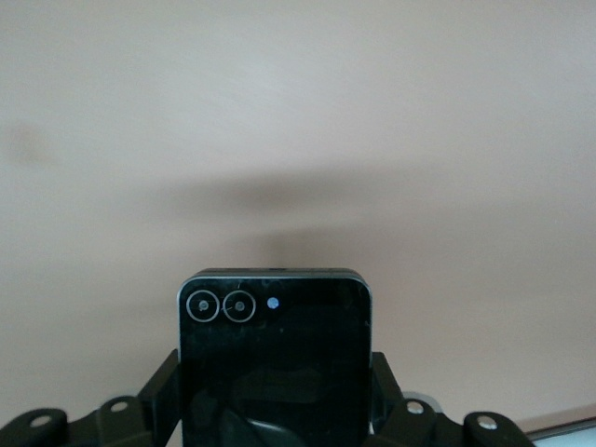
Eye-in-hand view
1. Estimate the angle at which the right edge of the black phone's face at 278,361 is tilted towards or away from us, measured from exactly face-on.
towards by 4 degrees
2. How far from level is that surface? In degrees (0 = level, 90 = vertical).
13 degrees
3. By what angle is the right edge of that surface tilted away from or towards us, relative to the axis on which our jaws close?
0 degrees
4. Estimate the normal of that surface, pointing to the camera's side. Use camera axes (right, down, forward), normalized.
[-0.02, 0.03, -1.00]
